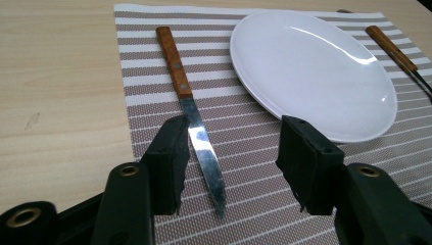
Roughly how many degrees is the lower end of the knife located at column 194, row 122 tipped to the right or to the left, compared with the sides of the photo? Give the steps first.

Ends: lower column 226, row 216; upper column 162, row 26
Result: 19° to the right.

